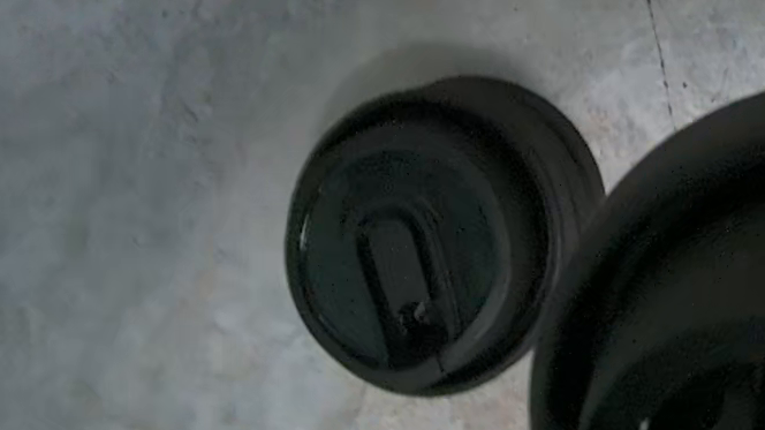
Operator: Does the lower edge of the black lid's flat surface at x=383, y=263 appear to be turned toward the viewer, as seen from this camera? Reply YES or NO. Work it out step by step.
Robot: Normal (right, down, forward): (-0.59, 0.18, -0.79)
Result: NO
